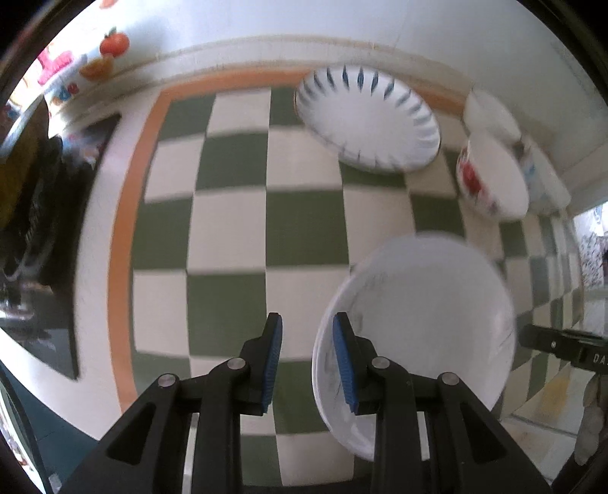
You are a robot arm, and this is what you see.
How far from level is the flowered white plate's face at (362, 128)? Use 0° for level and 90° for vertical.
0°
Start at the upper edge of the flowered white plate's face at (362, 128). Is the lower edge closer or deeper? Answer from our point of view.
closer
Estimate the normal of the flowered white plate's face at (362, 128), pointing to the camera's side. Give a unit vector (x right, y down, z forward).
x=0.06, y=-0.24, z=-0.97
